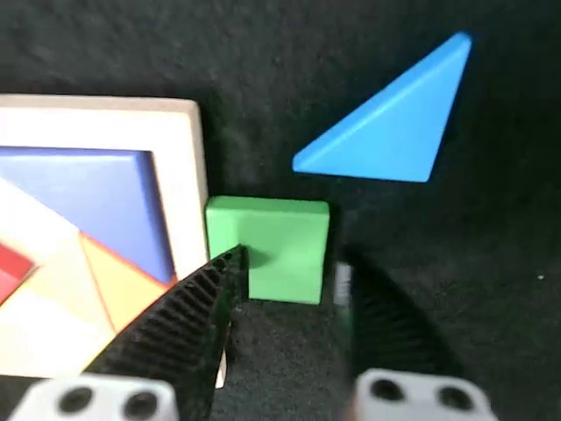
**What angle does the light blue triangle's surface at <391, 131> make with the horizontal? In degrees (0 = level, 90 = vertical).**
3 deg

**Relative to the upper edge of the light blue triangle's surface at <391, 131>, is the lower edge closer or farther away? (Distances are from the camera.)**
farther away

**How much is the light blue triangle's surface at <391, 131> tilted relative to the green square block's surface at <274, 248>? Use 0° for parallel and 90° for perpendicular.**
3 deg

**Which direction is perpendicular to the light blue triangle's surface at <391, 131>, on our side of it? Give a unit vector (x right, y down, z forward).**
x=-0.09, y=0.58, z=-0.81

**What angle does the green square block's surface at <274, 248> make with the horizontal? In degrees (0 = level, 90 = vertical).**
1 deg

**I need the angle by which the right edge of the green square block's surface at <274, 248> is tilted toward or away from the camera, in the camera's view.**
6 deg toward

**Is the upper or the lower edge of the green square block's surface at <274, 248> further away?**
lower

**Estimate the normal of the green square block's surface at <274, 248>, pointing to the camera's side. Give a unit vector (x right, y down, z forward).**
x=-0.06, y=0.61, z=-0.79

